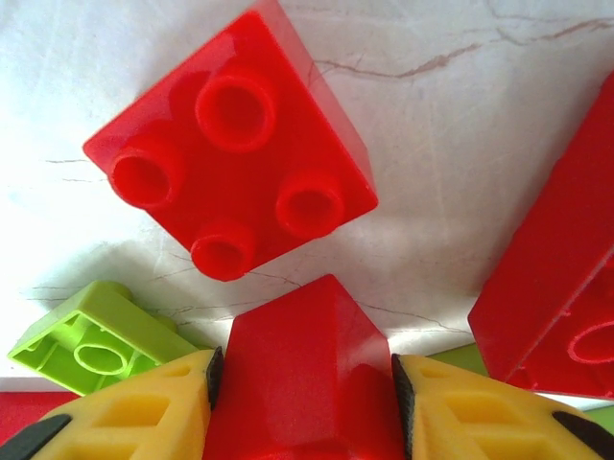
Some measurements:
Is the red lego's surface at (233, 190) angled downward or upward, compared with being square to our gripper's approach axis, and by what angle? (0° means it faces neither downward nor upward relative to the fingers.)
8° downward
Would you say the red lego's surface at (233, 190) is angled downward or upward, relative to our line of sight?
downward
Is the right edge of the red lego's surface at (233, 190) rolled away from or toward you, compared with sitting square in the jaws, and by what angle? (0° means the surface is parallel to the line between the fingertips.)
4° toward me
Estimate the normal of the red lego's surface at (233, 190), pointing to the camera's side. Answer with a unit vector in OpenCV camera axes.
(-0.06, 0.56, -0.83)
